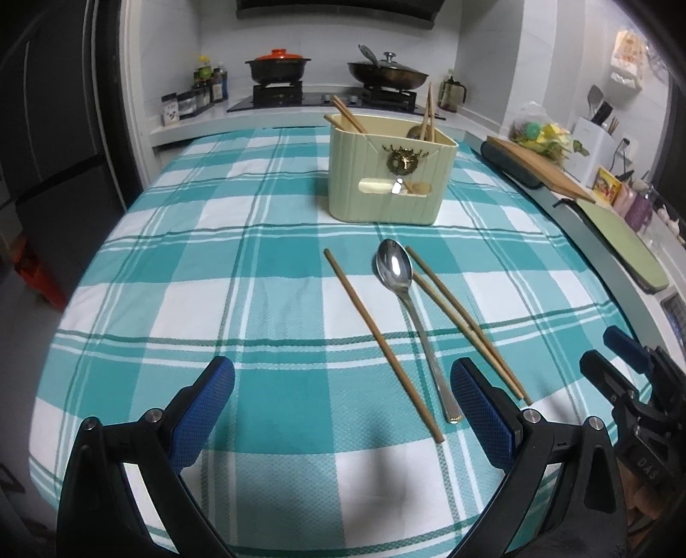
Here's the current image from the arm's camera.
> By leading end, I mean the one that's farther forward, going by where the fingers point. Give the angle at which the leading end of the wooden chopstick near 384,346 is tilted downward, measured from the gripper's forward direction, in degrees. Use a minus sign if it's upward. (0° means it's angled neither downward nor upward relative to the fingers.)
-33
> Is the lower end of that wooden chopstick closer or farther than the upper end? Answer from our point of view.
closer
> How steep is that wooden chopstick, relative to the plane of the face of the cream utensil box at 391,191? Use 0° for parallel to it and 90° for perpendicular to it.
70 degrees
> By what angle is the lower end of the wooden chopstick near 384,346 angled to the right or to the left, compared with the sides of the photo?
31 degrees right
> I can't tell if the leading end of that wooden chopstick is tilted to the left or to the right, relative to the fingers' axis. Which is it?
left
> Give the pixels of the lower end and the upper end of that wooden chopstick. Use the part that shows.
442,442 and 325,249
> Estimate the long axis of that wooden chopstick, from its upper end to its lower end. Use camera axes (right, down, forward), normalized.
[0.41, 0.68, -0.61]
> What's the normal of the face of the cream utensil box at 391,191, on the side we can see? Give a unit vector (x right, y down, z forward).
[0.08, 0.72, -0.68]
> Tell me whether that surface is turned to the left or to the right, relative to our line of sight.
right
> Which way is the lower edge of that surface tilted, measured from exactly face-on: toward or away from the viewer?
away
